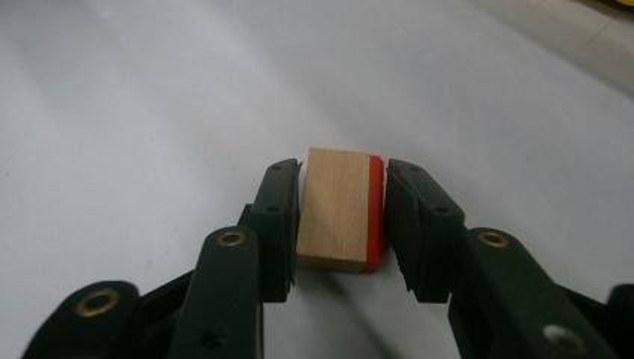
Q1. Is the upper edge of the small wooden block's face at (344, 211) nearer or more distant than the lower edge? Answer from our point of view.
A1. more distant

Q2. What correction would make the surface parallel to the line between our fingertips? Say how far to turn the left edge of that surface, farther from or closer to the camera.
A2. 0 degrees

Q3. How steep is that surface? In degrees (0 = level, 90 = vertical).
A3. 1 degree

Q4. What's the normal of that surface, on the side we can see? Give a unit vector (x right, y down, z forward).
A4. [0.00, -0.48, -0.88]

